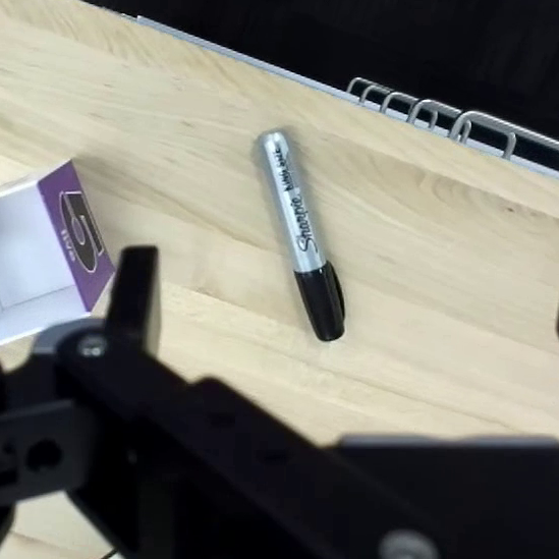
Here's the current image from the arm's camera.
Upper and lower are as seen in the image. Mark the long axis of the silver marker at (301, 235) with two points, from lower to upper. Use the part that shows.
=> (336, 340) and (267, 132)
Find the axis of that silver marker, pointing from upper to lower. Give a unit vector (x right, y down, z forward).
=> [0.31, 0.91, 0.29]
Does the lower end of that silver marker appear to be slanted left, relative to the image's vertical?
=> no
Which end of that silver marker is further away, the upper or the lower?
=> lower
